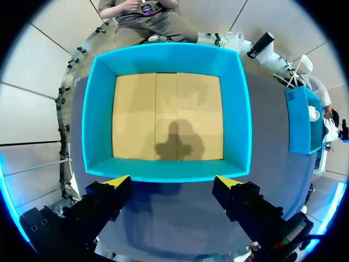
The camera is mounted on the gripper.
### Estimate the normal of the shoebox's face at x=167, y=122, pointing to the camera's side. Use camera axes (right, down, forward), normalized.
x=0.01, y=-0.02, z=-1.00

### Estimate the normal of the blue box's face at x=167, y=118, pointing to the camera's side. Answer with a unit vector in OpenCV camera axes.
x=0.02, y=-0.02, z=-1.00

